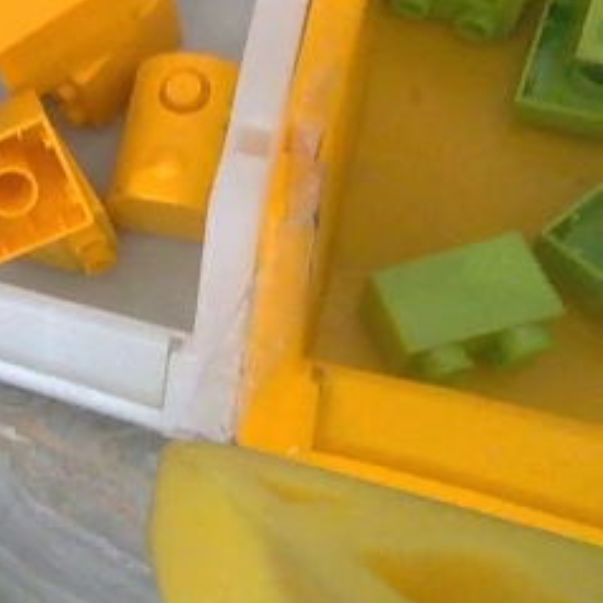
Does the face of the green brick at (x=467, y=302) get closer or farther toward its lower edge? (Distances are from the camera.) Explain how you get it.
Normal (right, down, forward): (0.04, -0.23, -0.97)
Result: Closer.
